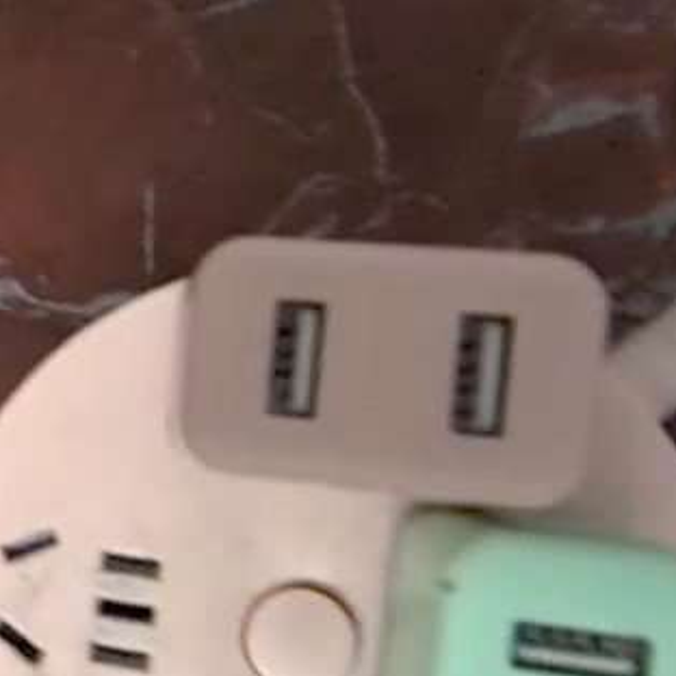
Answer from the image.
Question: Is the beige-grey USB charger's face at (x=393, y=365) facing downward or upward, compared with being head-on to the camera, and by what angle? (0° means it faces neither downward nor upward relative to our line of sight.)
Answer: upward by 2 deg

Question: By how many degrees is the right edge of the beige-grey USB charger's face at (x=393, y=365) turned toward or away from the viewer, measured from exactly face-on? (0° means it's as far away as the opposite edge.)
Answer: away from the viewer by 7 deg

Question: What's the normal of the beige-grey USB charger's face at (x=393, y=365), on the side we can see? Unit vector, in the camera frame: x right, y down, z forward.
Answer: x=0.09, y=-0.05, z=-0.99

